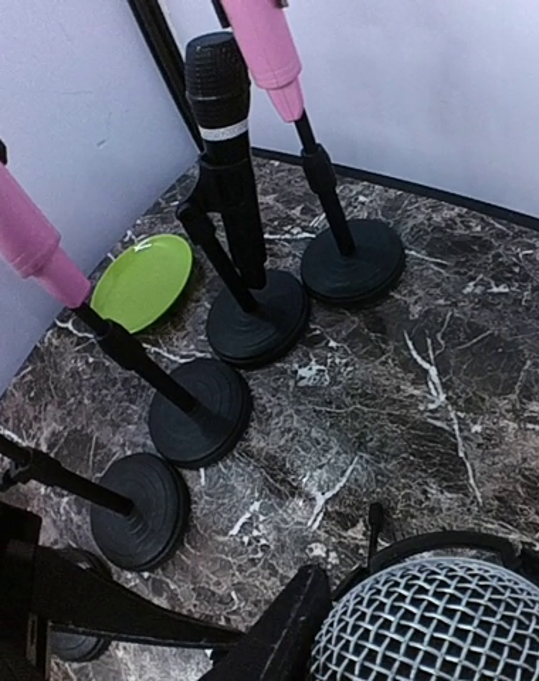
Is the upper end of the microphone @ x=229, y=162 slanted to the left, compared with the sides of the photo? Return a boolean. True
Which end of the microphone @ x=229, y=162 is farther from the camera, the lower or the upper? Lower
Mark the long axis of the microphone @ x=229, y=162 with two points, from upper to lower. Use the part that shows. x=209, y=34 and x=256, y=289
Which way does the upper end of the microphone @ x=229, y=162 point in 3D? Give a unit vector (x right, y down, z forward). (-0.17, -0.59, -0.79)
